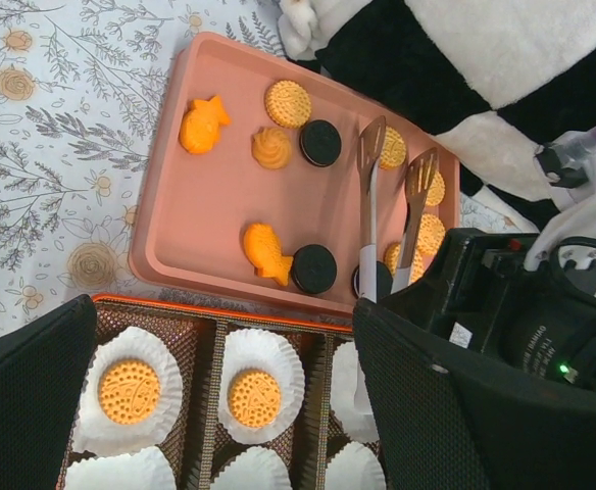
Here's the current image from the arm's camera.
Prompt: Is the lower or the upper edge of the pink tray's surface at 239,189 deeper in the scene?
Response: The upper edge.

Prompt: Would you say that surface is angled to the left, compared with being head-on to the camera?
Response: No.

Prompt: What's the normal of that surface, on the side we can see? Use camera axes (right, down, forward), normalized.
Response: (0.53, -0.16, -0.83)

